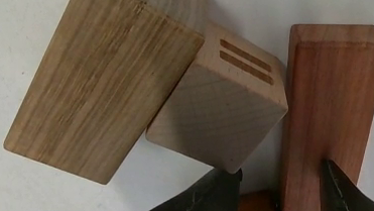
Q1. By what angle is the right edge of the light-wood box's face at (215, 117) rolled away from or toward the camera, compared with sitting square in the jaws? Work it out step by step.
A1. Normal (right, down, forward): [-0.09, 0.57, -0.81]
Line between the fingertips: [0.96, 0.00, -0.27]
Result: Away by 8°.

